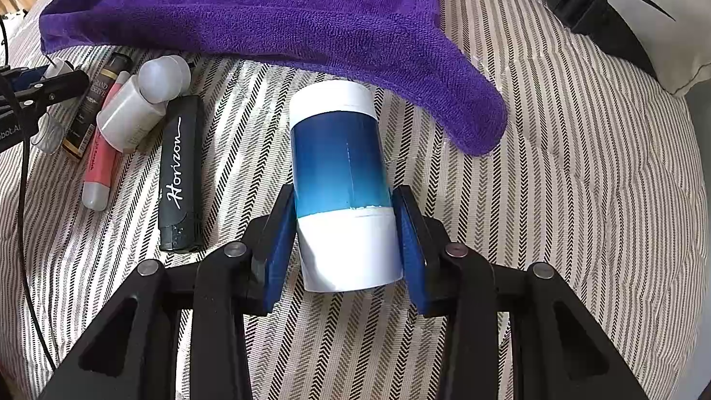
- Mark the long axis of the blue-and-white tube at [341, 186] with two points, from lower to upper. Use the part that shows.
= [355, 289] and [327, 81]
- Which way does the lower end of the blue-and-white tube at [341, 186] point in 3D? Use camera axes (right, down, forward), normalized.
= x=0.14, y=0.98, z=-0.10
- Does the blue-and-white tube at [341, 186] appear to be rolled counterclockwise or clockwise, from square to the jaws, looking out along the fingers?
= CCW
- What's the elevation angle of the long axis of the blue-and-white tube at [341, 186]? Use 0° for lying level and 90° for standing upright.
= 5°
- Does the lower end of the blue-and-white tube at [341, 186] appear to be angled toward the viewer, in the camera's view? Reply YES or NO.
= YES
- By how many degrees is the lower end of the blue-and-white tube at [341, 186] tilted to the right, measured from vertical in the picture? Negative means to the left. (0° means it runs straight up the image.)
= 8
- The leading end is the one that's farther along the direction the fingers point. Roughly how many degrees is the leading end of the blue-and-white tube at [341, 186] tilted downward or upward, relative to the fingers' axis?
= 53° up
